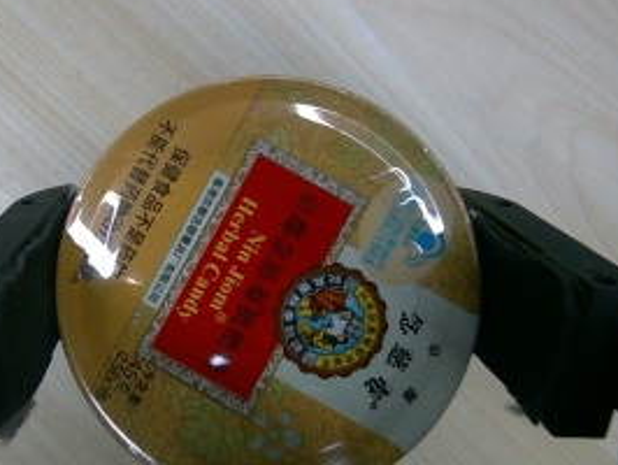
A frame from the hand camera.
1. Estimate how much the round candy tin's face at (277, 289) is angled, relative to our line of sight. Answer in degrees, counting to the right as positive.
8
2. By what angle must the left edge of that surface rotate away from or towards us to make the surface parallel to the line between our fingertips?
0°
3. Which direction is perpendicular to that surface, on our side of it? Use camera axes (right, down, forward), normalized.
x=0.20, y=0.05, z=-0.98
